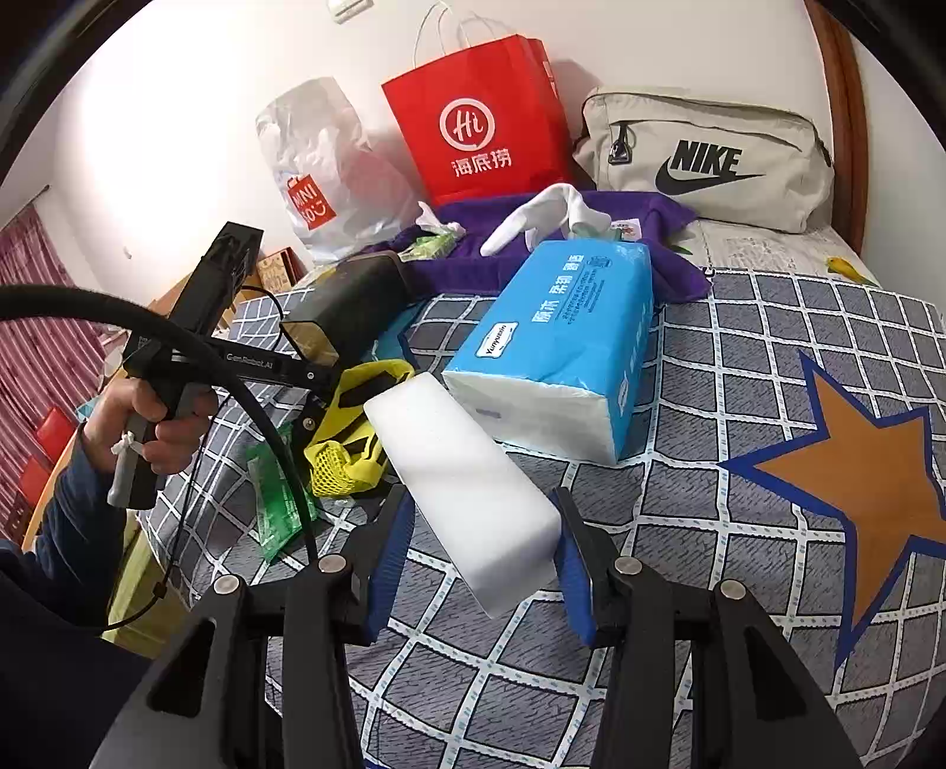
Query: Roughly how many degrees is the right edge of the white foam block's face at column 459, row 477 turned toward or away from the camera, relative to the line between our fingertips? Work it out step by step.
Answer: Normal (right, down, forward): [-0.18, -0.78, -0.61]
Line between the fingertips: [1.00, 0.00, -0.02]
Result: 10 degrees toward.
